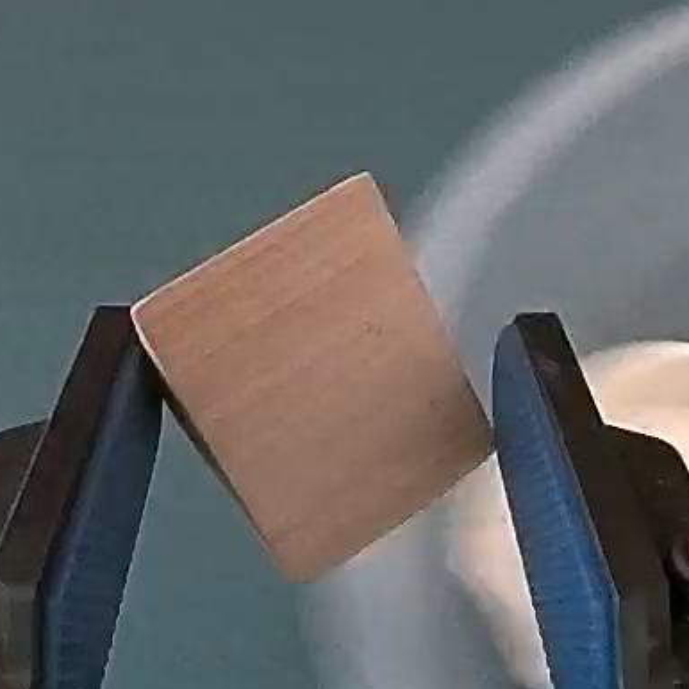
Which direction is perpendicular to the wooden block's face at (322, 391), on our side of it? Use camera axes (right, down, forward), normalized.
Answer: (0.29, 0.13, -0.95)
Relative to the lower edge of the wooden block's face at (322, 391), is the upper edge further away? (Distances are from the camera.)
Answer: No.
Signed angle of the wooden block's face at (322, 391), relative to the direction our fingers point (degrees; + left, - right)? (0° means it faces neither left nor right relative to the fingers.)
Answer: -16
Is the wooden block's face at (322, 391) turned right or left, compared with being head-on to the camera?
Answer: Right.
